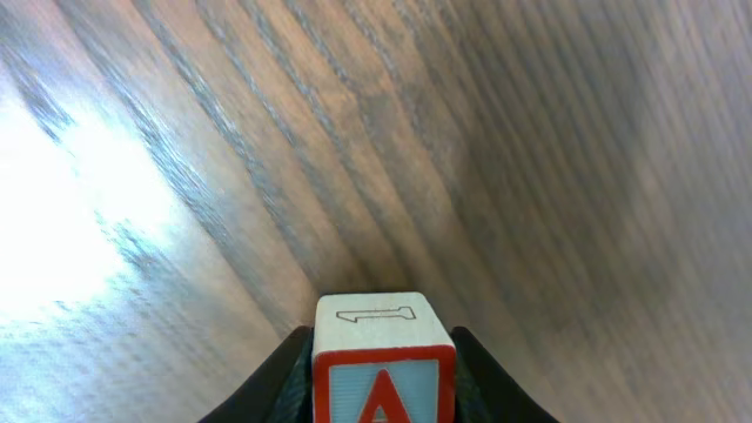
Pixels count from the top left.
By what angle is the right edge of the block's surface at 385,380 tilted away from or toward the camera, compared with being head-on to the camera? 7 deg away
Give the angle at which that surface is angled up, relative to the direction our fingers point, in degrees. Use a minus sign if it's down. 24
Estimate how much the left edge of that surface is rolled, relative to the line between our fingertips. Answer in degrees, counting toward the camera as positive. 6
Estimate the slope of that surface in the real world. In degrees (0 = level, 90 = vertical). 10 deg
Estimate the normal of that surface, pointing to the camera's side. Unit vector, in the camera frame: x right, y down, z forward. [0.09, 0.03, -1.00]
